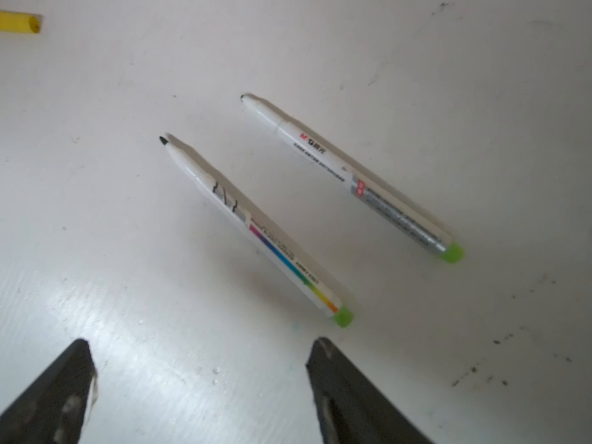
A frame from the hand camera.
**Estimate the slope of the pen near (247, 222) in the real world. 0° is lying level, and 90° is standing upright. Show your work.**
Ends: right (350, 322); left (159, 137)
Axis, left to right (right, down, forward): (0.74, 0.67, 0.07)
Up: (0.13, -0.04, -0.99)
Result: 0 deg.

